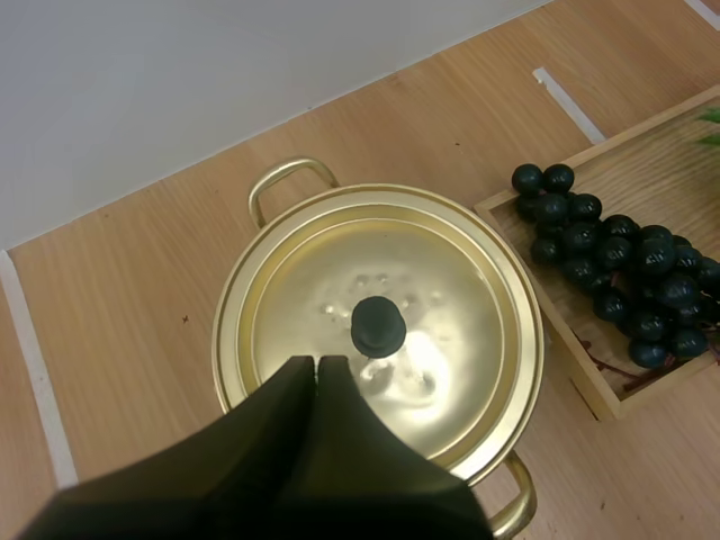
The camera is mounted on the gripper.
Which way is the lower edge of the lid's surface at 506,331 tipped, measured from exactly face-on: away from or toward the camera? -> toward
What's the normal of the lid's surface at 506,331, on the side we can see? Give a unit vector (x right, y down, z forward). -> (-0.05, -0.32, -0.94)
